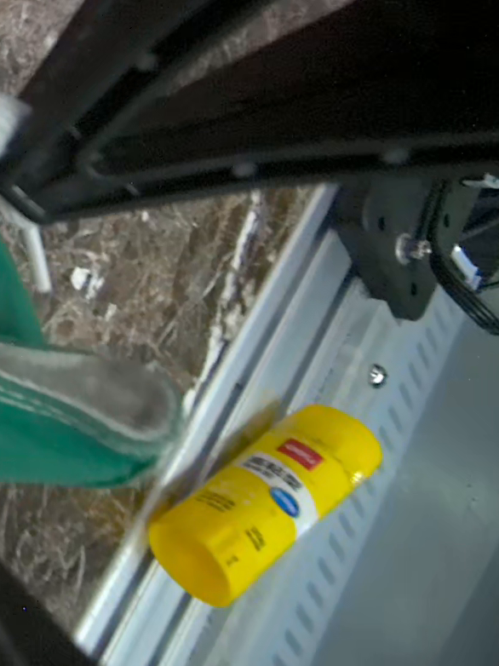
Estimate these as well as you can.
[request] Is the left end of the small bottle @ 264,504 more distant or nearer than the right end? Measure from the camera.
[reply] Nearer
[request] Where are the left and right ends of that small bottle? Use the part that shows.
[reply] 176,582 and 358,421
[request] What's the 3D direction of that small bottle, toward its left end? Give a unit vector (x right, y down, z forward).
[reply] [-0.46, 0.44, -0.77]
